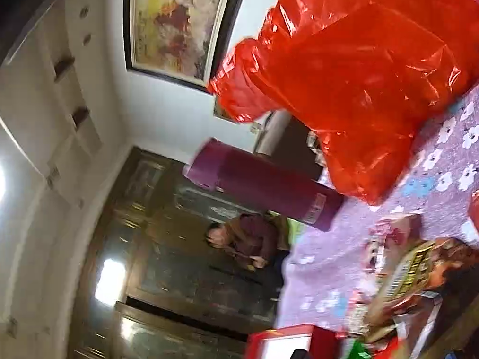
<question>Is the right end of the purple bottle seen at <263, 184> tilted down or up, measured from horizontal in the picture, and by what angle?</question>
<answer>22 degrees down</answer>
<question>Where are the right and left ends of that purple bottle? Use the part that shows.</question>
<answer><336, 215> and <189, 155></answer>
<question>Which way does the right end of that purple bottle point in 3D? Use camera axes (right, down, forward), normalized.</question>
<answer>x=0.92, y=0.39, z=-0.06</answer>
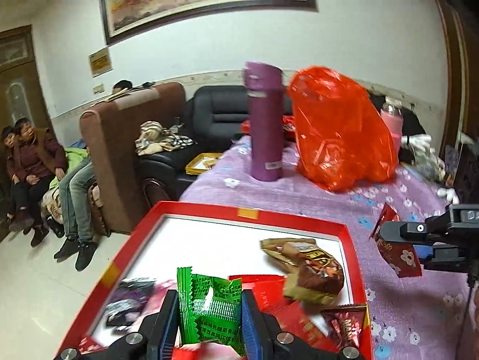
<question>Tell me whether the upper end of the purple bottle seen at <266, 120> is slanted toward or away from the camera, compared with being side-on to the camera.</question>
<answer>toward</answer>
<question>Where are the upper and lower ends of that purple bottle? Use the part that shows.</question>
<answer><262, 61> and <267, 181></answer>
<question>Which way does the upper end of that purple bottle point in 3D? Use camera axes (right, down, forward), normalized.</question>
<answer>x=-0.05, y=-0.89, z=-0.45</answer>
